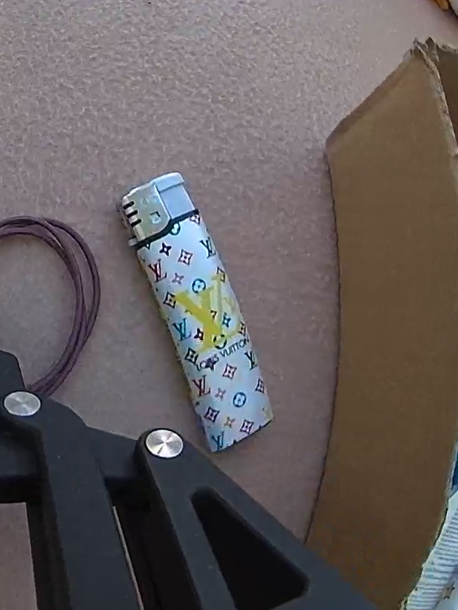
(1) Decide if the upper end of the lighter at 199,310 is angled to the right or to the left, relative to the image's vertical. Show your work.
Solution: Ends: upper 142,183; lower 243,440
Result: Left.
